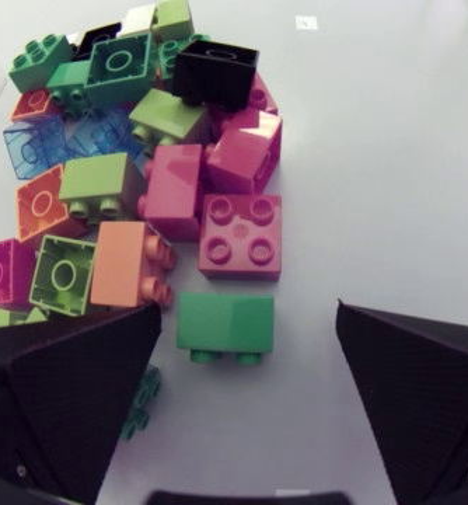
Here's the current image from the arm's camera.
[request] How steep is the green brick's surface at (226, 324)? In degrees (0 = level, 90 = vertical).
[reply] 0°
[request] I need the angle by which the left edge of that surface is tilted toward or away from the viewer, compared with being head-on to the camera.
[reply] 7° away
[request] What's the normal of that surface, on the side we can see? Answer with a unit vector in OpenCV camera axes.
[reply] [-0.09, -0.24, -0.97]
